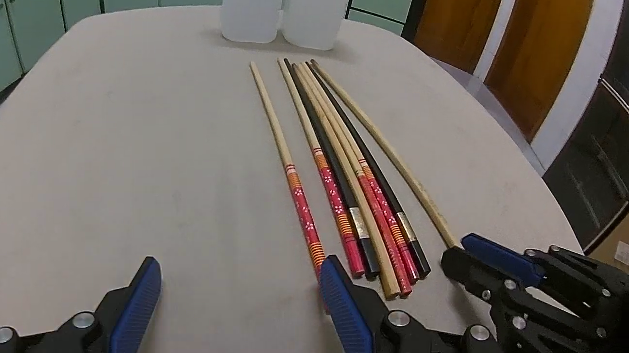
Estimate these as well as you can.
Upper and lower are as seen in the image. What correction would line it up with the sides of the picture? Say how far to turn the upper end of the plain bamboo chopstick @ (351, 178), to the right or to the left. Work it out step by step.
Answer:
Ends: upper (294, 65); lower (396, 297)
Result: turn it right by 24°
